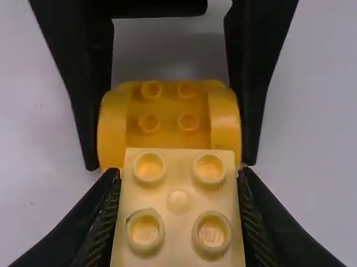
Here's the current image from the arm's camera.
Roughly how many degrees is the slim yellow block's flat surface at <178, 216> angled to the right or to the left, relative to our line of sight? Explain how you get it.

Normal (right, down, forward): x=-0.01, y=-0.44, z=-0.90
Result: 0°

